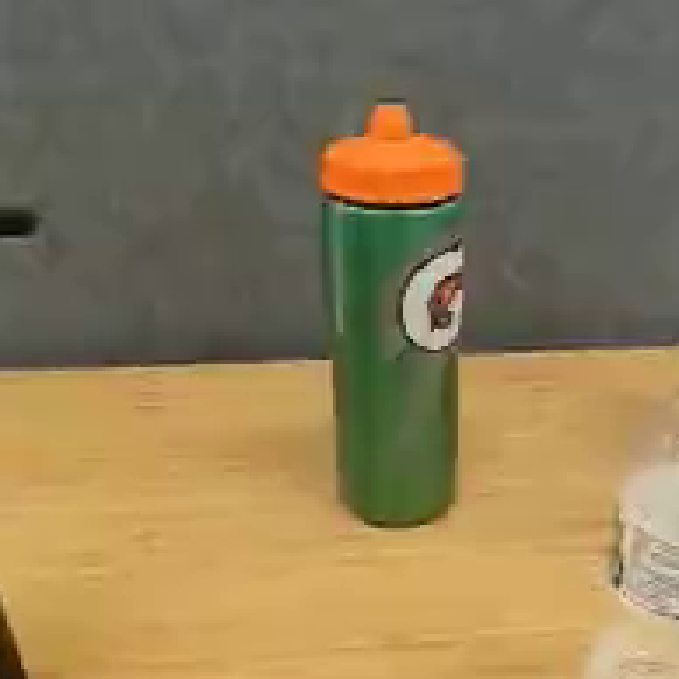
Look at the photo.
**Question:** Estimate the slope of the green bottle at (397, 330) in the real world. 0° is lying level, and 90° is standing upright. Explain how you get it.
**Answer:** Ends: lower (406, 526); upper (387, 103)
Axis, upper to lower (right, down, forward): (0.07, 0.93, 0.37)
Up: (-0.04, -0.92, -0.38)
Result: 88 degrees

